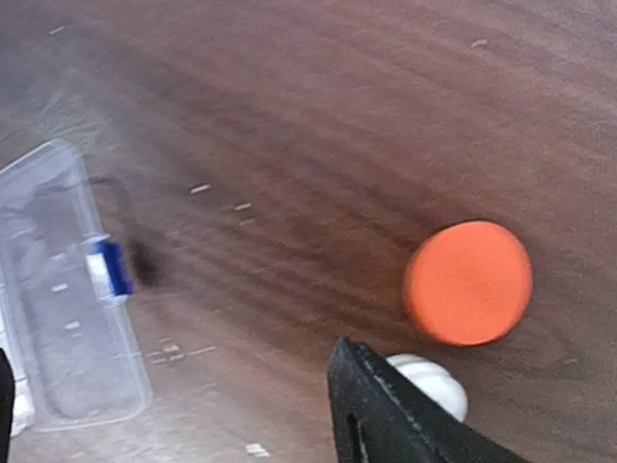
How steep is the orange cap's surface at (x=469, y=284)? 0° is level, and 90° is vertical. 1 degree.
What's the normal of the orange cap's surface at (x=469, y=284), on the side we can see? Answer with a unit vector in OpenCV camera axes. [0.02, -0.15, -0.99]
